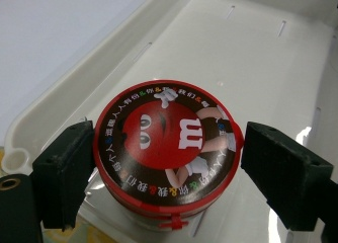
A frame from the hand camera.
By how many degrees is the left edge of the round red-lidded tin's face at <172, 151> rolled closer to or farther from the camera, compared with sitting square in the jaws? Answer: 1 degree farther
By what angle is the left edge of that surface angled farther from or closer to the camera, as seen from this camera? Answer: 5 degrees closer
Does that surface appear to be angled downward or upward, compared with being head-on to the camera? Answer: Up
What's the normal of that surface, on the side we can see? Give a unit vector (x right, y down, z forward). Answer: (0.06, -0.49, -0.87)
